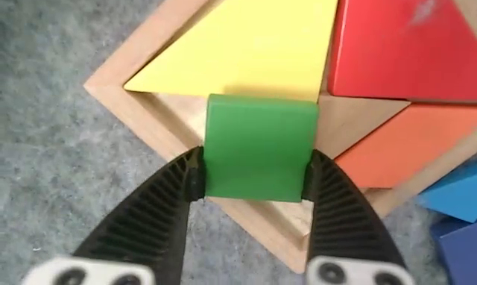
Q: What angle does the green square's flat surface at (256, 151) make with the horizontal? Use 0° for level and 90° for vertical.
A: 3 deg
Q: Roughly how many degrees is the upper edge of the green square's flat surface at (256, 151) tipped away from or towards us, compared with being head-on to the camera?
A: 24 deg towards us
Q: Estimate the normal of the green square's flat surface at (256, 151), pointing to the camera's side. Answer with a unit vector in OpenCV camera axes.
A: x=0.00, y=0.38, z=-0.92
